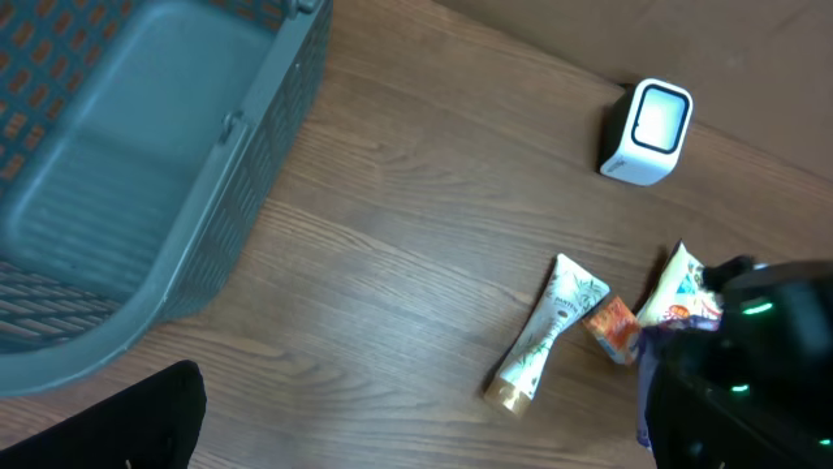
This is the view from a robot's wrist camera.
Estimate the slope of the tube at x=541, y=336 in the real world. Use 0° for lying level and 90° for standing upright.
6 deg
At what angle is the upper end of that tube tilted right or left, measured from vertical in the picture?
right by 31 deg
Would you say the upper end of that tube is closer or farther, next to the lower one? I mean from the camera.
farther
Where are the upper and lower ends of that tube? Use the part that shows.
x=584, y=266 and x=498, y=408
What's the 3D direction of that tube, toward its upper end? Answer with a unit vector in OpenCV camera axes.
[0.60, -0.69, 0.40]
